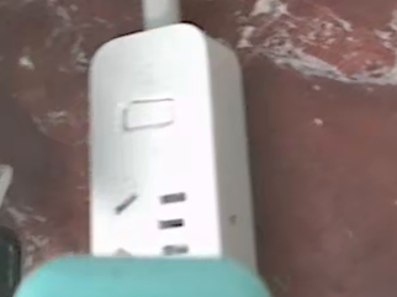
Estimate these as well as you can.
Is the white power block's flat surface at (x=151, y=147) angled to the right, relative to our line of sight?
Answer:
no
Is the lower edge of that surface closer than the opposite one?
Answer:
yes
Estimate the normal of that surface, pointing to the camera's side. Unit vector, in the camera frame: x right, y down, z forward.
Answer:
x=-0.44, y=-0.20, z=-0.87
